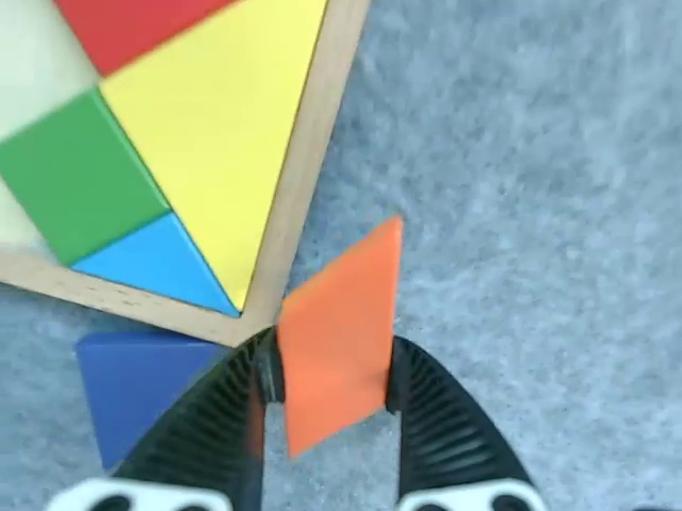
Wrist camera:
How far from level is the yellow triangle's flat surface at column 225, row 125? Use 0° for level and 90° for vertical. 2 deg
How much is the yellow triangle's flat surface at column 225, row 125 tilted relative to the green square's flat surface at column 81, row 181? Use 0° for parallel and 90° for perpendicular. 2 deg
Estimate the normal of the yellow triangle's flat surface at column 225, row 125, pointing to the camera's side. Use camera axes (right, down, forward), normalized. [-0.01, 0.29, -0.96]
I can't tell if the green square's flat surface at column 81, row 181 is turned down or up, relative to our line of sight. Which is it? Down
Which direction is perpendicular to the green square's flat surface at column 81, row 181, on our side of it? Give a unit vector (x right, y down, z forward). [-0.03, 0.27, -0.96]
